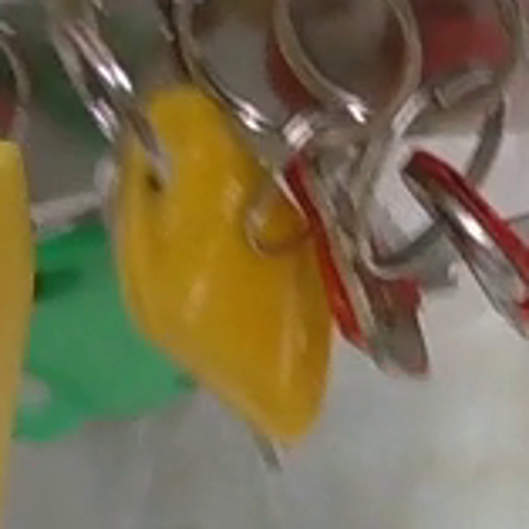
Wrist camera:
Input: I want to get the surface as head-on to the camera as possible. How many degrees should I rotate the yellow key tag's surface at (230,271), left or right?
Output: Turn it 38 deg left
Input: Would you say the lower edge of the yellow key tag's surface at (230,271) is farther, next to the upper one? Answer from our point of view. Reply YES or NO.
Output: YES
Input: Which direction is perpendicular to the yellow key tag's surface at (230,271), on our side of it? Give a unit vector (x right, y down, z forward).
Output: [0.63, 0.11, -0.77]
